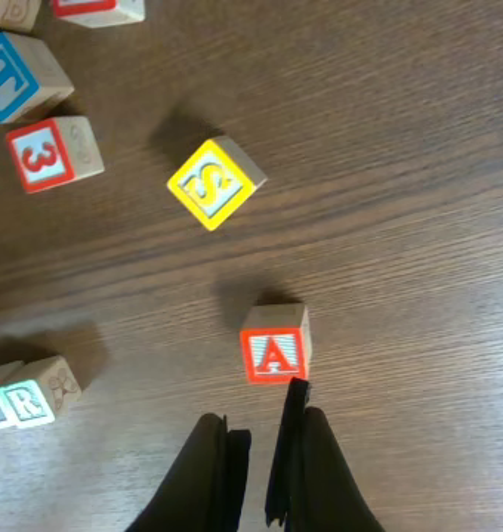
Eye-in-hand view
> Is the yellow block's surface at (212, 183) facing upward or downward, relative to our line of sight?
down
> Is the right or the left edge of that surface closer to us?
right
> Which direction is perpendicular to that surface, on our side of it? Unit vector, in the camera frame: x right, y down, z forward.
(-0.19, 0.31, -0.93)
